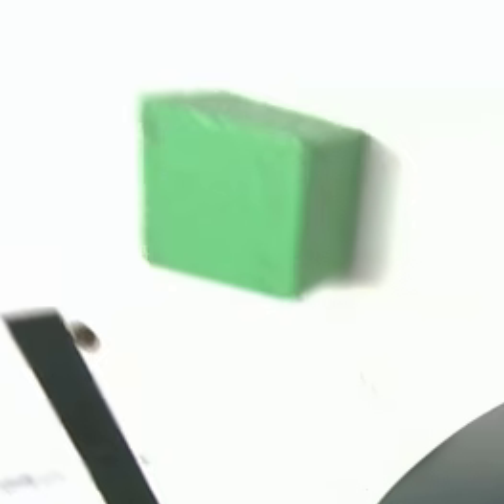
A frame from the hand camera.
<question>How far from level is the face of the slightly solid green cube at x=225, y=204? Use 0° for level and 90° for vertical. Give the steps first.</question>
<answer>Normal (right, down, forward): [-0.44, 0.24, -0.86]
Up: [-0.44, 0.24, -0.86]
Result: 0°</answer>
